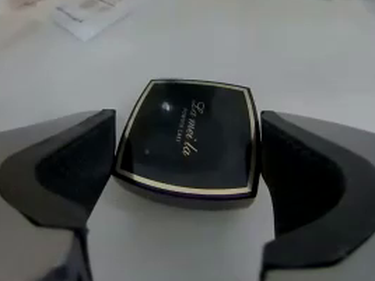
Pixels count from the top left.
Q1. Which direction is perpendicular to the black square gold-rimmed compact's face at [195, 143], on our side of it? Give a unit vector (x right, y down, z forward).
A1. [0.02, -0.34, -0.94]

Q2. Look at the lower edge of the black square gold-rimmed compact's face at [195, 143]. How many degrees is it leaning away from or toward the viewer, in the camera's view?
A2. Toward by 19 degrees.

